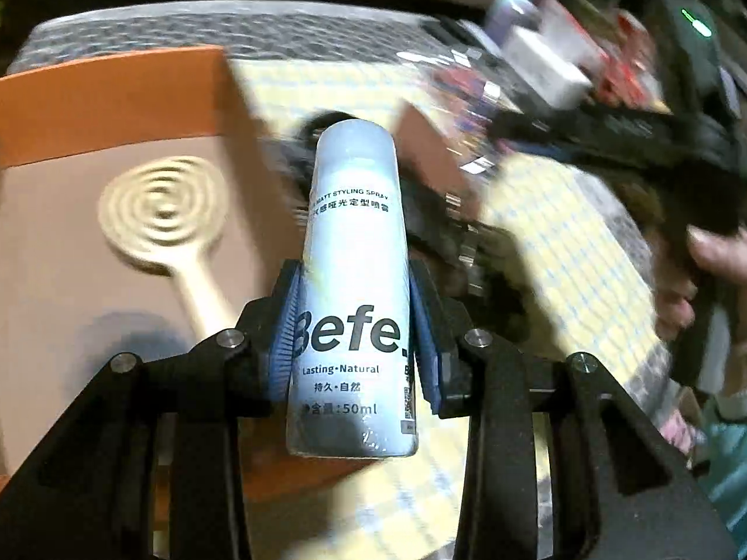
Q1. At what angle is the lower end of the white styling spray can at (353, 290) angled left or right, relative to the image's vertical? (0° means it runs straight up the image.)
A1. 1° left.

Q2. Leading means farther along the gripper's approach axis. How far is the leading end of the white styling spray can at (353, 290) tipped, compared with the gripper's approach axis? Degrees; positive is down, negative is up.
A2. -35

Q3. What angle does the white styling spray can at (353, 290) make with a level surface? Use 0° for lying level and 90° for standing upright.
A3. 3°.

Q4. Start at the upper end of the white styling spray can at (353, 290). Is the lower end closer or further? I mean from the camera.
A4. Closer.

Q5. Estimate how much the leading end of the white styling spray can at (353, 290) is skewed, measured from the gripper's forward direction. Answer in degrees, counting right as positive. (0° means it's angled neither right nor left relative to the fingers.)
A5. 2

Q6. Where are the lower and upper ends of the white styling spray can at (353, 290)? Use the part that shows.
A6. (349, 458) and (357, 119)

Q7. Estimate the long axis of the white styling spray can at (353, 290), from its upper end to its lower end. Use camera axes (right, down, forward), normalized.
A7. [0.01, 0.92, -0.40]

